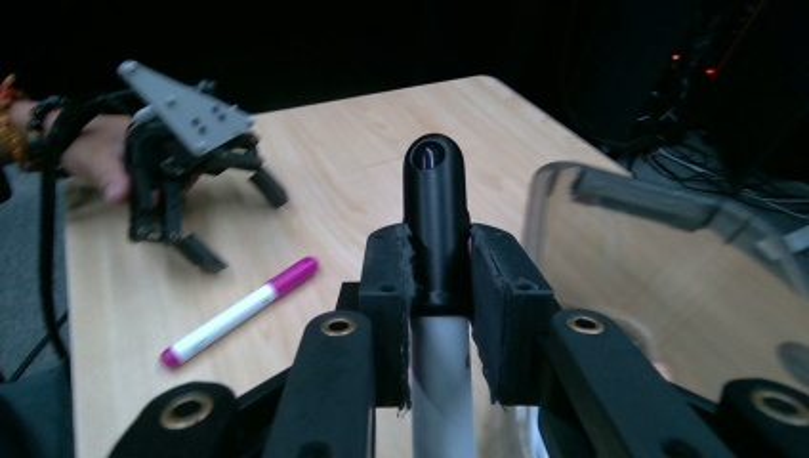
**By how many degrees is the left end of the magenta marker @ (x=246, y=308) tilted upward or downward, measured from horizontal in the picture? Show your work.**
Ends: left (x=163, y=363); right (x=317, y=260)
Result: Down by 34°

